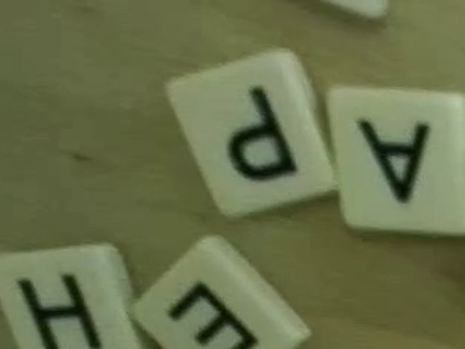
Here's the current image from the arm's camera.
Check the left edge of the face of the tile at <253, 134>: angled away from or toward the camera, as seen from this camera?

Away

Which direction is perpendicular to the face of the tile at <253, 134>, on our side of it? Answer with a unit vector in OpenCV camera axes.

x=-0.53, y=0.12, z=-0.84

